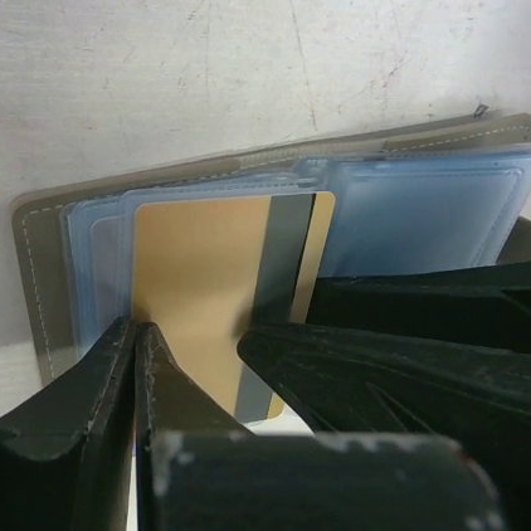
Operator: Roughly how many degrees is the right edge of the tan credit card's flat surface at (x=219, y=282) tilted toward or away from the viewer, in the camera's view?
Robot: 24 degrees away
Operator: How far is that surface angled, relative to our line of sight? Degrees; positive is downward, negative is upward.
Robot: 35
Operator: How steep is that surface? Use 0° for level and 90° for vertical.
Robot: 9 degrees
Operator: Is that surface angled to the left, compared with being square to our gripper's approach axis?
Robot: No
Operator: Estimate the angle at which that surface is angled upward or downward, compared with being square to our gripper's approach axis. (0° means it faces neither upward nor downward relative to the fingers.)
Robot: 18 degrees up
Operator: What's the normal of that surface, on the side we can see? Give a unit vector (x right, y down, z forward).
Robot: [0.40, 0.52, -0.76]
